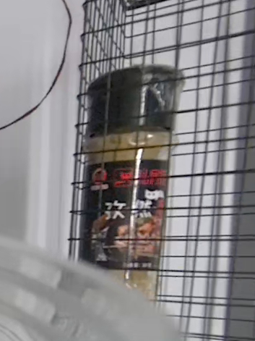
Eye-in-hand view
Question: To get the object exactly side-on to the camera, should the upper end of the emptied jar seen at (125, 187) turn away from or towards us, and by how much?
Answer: turn it towards us by 4 degrees

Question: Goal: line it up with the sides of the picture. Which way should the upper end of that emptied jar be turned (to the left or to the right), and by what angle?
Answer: turn it left by 3 degrees

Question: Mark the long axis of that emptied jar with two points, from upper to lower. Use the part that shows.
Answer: (131, 67) and (119, 299)

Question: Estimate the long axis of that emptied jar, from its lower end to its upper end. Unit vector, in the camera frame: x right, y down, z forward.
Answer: x=-0.02, y=-1.00, z=0.09

